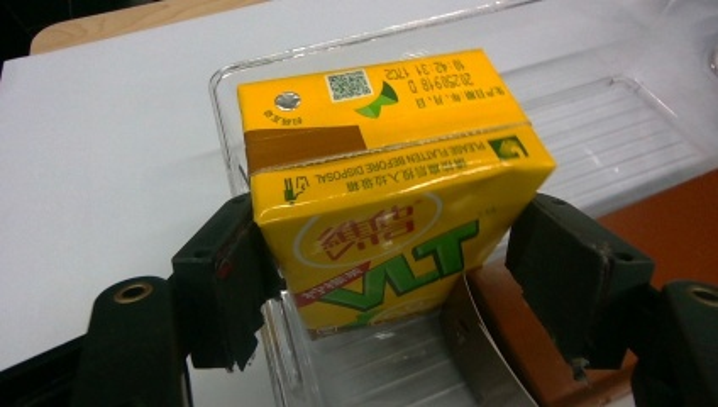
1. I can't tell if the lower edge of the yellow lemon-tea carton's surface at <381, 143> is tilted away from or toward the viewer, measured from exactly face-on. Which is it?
toward
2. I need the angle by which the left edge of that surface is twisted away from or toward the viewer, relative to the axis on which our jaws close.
away by 1 degree
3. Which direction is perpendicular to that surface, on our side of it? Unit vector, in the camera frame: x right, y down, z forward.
[-0.01, -0.40, -0.92]
